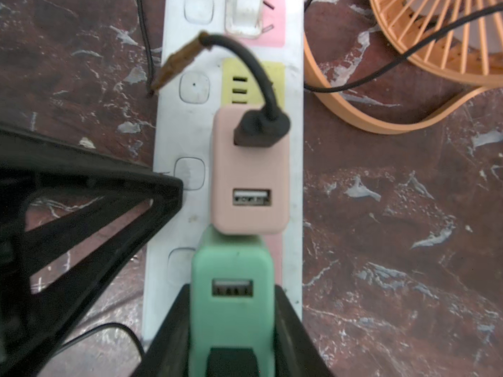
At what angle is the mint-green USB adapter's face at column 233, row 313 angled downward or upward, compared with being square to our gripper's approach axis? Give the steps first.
Normal (right, down, forward): [0.12, 0.00, -0.99]
Fingers: [-0.07, -0.54, 0.84]
Result: 33 degrees upward
